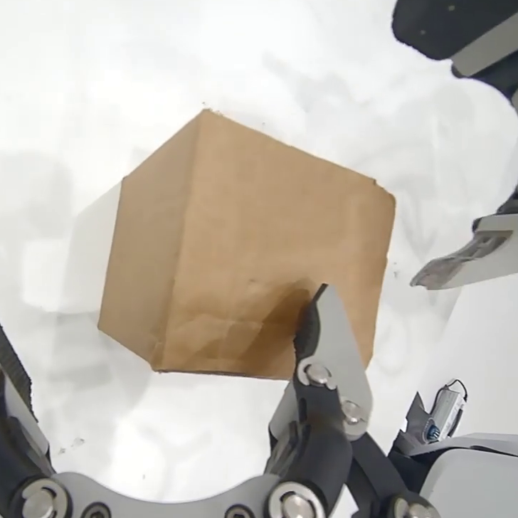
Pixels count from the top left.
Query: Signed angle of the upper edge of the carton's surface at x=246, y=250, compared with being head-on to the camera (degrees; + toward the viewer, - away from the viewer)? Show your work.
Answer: Normal (right, down, forward): (0.62, 0.01, -0.78)
Result: -1
